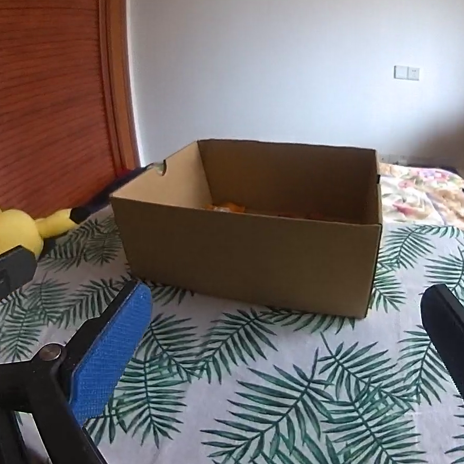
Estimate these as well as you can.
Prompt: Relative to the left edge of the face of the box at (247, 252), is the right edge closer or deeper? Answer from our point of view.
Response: closer

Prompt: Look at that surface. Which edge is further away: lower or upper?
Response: lower

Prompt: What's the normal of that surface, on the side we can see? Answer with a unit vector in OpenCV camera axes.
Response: x=-0.36, y=0.55, z=-0.75

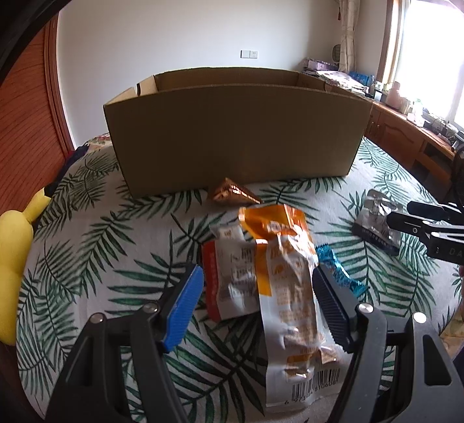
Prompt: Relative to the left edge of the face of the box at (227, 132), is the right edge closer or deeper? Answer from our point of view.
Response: deeper

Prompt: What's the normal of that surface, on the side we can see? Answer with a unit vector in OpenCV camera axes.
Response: x=0.17, y=0.74, z=-0.66

